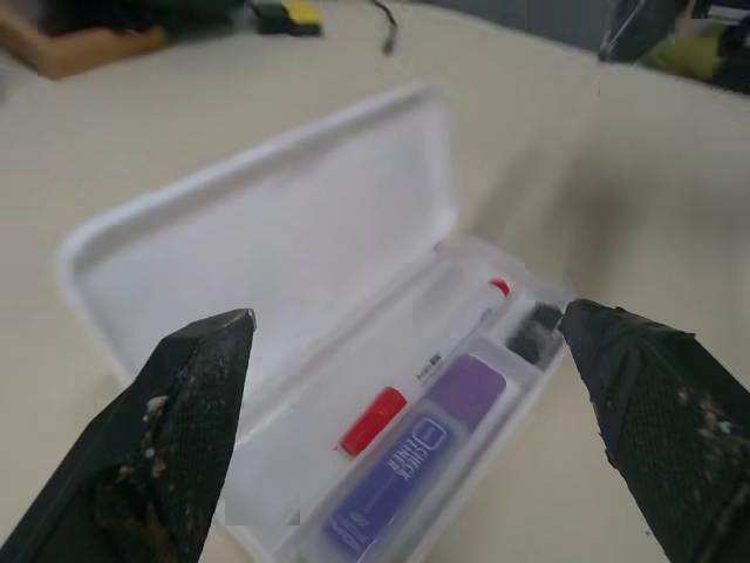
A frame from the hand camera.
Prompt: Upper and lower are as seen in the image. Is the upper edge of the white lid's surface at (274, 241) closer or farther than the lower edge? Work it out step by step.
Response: Normal (right, down, forward): x=0.73, y=0.23, z=-0.64
Result: closer

